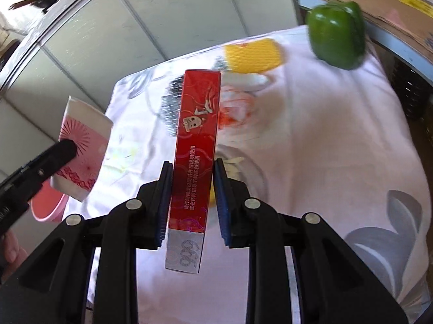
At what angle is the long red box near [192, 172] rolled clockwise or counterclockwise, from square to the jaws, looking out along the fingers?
6° CW
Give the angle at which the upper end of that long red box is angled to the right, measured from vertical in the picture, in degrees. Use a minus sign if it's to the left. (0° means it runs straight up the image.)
6
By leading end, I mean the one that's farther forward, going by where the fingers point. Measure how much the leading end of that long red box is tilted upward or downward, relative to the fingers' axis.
63° up
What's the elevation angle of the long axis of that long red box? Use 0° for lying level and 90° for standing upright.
22°
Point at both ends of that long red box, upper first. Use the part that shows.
[202, 69] and [182, 273]
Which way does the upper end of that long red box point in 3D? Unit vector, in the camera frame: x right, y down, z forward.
(0.08, -1.00, 0.00)
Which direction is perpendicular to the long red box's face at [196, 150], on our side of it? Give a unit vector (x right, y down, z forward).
(0.10, 0.03, -0.99)
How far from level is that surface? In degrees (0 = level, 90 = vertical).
38°
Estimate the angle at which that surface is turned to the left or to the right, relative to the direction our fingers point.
1° left
